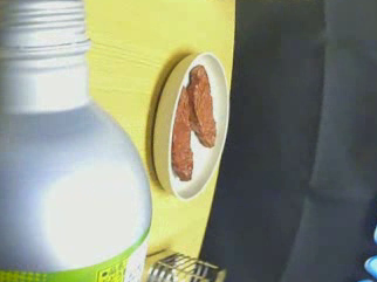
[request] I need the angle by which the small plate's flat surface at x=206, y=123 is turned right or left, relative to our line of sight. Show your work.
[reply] Normal (right, down, forward): x=0.90, y=0.09, z=-0.43
Result: right by 67°
